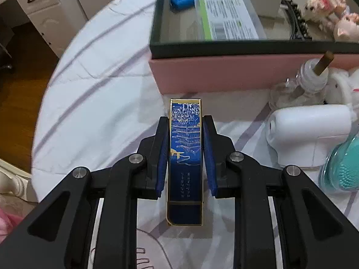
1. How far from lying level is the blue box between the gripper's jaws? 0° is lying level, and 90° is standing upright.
2°
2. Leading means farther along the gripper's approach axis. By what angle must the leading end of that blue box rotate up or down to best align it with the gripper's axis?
turn it 42° down
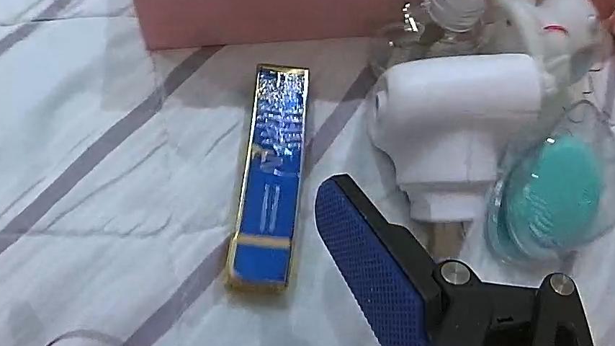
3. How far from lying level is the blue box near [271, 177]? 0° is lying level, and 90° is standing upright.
1°
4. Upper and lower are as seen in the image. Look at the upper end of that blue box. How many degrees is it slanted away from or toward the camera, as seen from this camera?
19° away
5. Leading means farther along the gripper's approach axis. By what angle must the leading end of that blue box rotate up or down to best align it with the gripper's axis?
turn it 44° down
